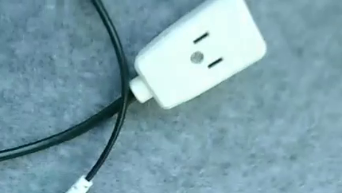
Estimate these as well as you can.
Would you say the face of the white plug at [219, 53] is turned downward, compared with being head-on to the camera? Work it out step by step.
Normal (right, down, forward): x=0.02, y=0.30, z=-0.95
Result: yep
